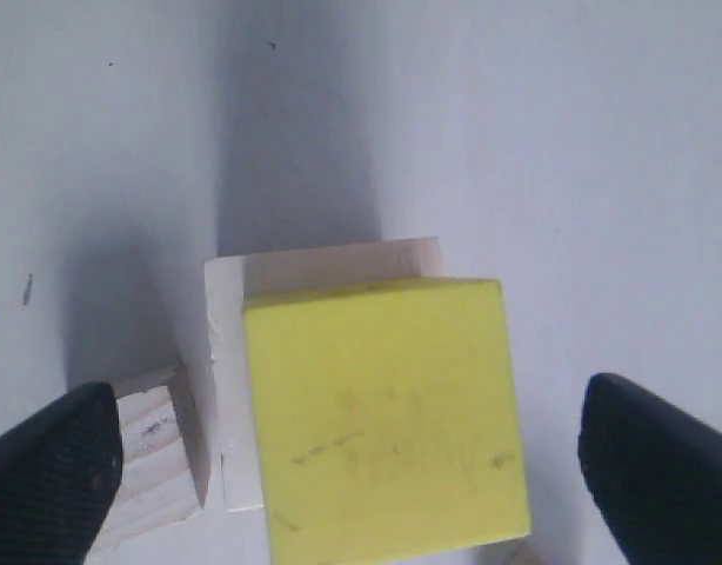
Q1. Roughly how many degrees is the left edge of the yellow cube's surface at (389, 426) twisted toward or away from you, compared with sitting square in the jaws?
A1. 6 degrees toward.

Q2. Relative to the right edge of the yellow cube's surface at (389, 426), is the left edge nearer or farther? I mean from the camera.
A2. Nearer.

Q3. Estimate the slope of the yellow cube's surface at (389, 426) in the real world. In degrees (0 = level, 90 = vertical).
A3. 2 degrees.

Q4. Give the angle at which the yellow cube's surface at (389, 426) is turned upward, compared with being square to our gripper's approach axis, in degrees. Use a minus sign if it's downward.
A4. 22

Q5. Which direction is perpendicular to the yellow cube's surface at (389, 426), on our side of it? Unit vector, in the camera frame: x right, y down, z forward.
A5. x=0.16, y=0.01, z=-0.99

